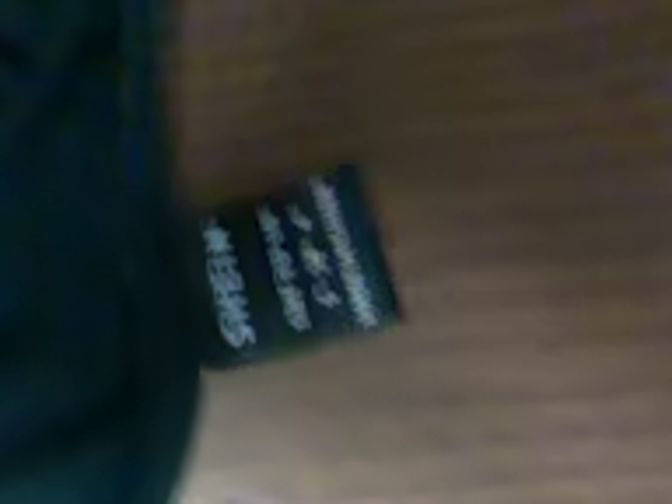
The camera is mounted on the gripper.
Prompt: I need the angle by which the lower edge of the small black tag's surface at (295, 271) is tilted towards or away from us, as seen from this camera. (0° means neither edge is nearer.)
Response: Towards by 2 degrees

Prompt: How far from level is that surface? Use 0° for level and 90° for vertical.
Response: 0 degrees

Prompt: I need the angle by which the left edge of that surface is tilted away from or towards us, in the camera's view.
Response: Towards by 5 degrees

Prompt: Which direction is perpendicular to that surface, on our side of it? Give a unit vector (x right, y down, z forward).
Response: x=0.12, y=-0.05, z=-0.99

